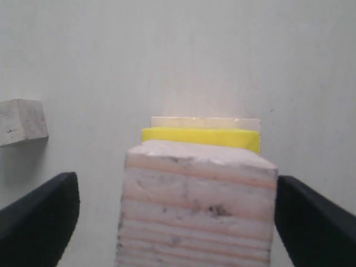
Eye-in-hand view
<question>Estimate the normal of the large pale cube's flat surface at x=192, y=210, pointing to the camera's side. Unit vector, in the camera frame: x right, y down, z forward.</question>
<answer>[-0.06, 0.02, -1.00]</answer>
